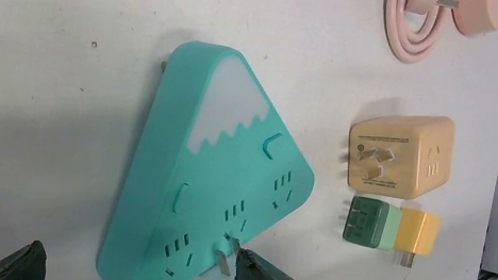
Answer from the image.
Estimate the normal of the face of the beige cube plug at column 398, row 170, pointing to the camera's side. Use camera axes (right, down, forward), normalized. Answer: [-0.67, 0.14, -0.73]
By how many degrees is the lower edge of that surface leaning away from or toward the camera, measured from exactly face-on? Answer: Away by 12°.
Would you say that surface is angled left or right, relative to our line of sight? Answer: Left.
